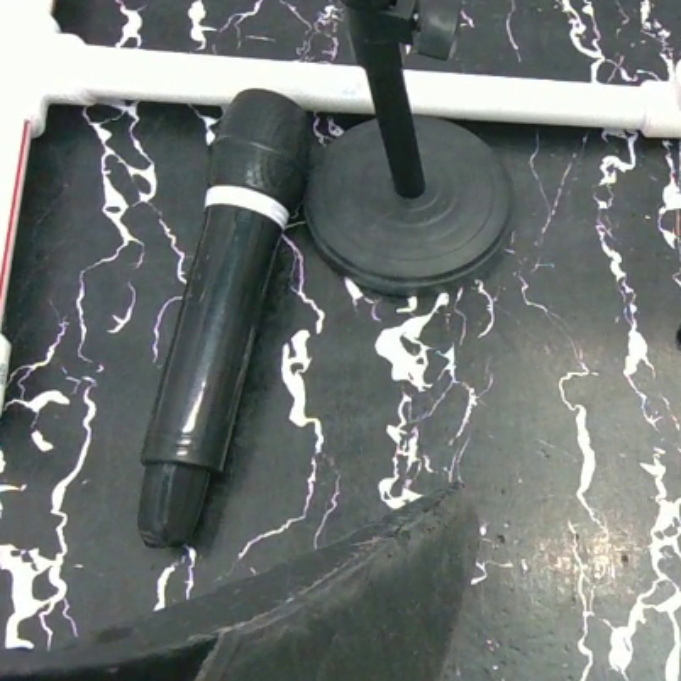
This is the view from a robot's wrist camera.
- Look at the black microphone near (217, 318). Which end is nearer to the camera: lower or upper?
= The lower end.
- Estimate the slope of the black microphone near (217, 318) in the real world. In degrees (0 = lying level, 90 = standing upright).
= 5°.
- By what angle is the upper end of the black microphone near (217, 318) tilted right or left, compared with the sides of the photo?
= 14° right.
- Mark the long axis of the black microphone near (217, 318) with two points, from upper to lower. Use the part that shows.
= (275, 93) and (161, 547)
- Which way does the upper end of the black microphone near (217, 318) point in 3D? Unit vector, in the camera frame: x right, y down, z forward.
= [0.19, -0.94, 0.29]
